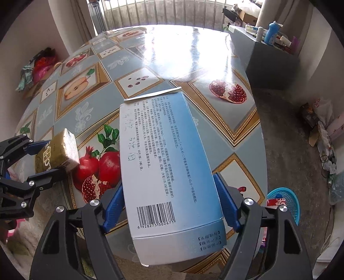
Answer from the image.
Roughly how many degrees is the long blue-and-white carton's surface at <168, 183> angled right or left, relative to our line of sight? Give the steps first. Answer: Normal (right, down, forward): x=-0.04, y=-0.51, z=-0.86
Result: 3° left
